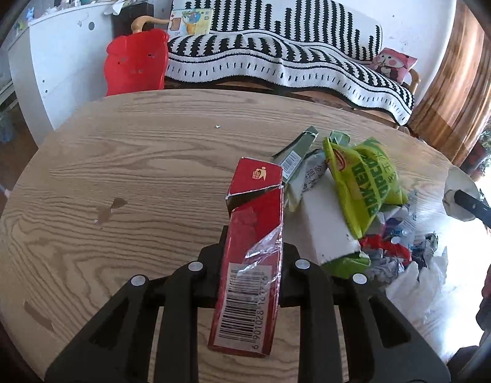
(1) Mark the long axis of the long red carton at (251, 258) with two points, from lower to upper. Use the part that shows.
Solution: (238, 355) and (262, 159)
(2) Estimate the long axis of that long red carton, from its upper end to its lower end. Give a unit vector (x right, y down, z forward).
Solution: [-0.12, 0.82, -0.56]
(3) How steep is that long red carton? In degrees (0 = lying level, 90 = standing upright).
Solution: 3°
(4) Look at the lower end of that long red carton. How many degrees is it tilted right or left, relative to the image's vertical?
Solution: Left by 7°
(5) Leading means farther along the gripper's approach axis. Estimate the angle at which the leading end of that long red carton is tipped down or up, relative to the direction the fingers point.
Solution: Up by 38°
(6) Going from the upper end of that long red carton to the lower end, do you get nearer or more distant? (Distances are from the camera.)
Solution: Nearer
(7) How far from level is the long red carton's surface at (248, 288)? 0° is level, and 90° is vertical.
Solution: 6°
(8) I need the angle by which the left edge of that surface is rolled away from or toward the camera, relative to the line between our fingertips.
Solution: Away by 1°
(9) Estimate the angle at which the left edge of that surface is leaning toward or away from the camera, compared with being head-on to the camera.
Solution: 0°
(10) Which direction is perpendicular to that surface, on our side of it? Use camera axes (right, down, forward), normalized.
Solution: [-0.01, -0.59, -0.81]
